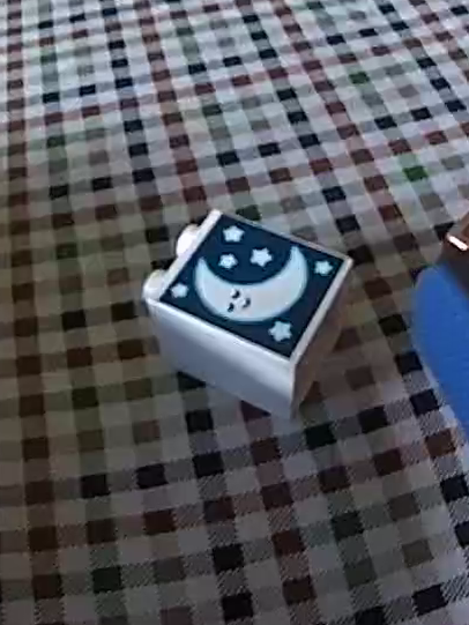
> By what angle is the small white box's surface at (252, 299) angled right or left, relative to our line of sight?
2 degrees left
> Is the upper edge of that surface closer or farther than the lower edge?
farther
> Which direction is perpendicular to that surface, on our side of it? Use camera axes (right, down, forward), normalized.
x=-0.05, y=-0.52, z=-0.86
